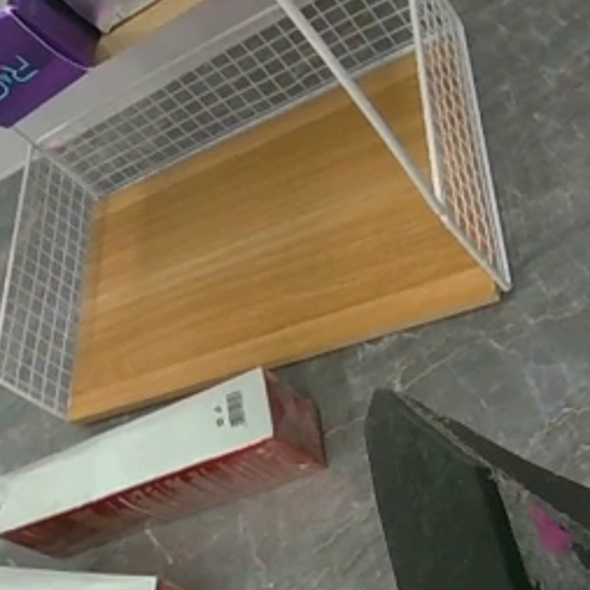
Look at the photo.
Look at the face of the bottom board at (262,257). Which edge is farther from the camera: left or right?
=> The left edge.
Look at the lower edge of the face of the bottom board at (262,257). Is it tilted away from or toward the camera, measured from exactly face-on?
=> Toward the camera.
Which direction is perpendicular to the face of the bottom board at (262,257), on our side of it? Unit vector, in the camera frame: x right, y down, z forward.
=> (-0.51, -0.45, -0.73)
